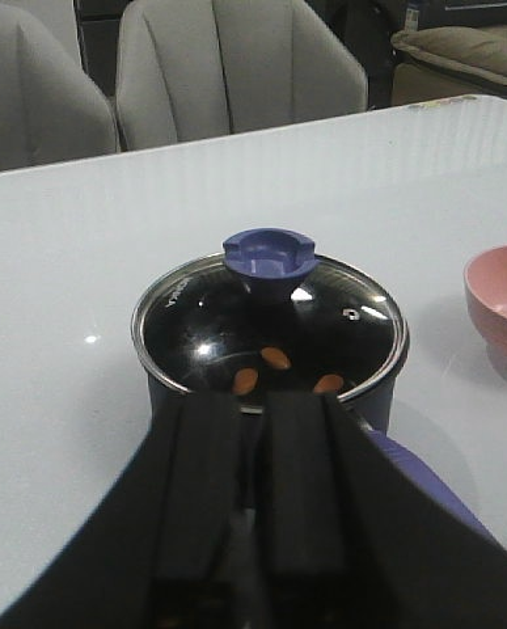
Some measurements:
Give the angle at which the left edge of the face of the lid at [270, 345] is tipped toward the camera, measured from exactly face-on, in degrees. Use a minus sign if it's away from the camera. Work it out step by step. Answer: Normal (right, down, forward): [0.01, -0.72, -0.69]
Result: 2
